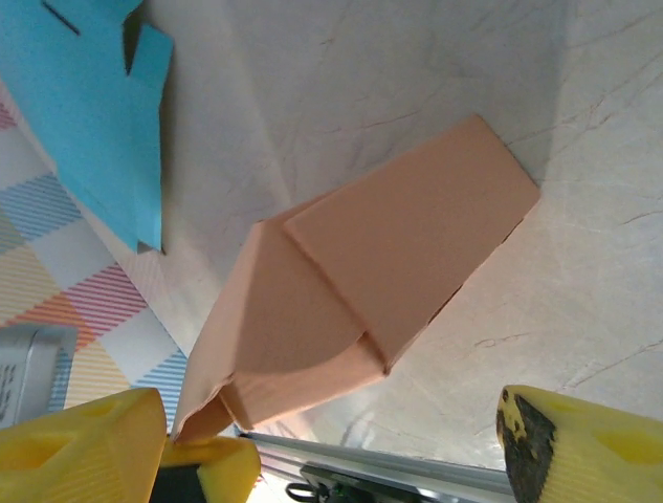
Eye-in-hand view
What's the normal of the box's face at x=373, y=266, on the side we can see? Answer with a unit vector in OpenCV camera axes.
(0.39, -0.42, -0.82)

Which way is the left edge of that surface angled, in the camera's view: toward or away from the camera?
Toward

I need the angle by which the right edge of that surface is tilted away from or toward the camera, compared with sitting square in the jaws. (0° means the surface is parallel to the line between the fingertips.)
23° away

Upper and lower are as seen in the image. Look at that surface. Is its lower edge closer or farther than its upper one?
Closer

